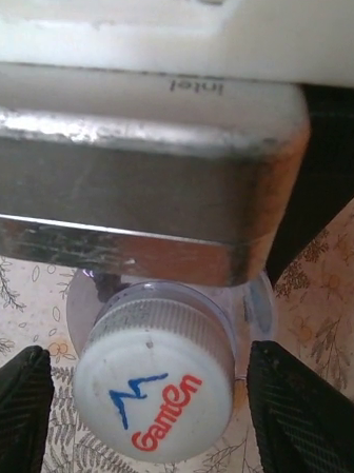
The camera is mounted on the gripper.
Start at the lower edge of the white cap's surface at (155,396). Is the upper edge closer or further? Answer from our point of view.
closer
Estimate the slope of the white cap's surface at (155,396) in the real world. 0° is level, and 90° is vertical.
28 deg
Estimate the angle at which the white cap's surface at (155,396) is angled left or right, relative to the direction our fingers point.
6 deg left
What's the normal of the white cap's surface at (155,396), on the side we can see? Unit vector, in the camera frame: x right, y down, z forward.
x=-0.03, y=0.36, z=-0.93
